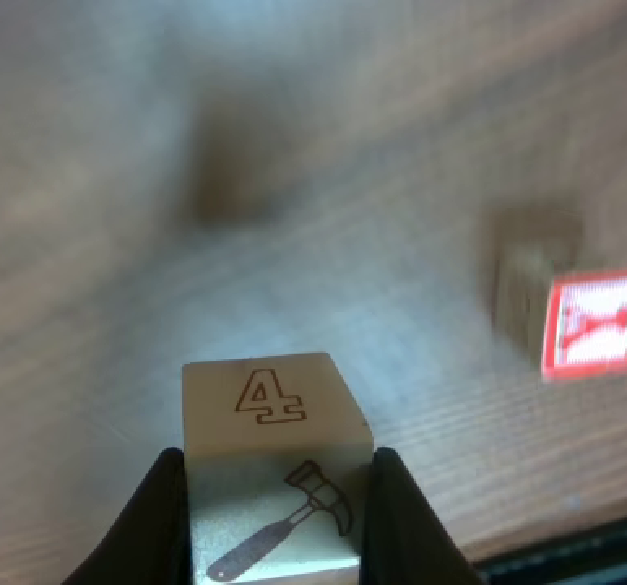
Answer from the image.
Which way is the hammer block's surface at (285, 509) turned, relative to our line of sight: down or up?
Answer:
down
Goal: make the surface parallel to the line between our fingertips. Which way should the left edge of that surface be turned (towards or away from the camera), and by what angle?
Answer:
turn it away from the camera by 5°
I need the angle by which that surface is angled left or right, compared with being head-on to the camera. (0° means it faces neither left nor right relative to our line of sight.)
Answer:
right by 8°
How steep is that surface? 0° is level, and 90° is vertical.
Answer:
6°
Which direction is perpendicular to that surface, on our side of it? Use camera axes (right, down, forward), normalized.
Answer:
x=0.16, y=0.27, z=-0.95
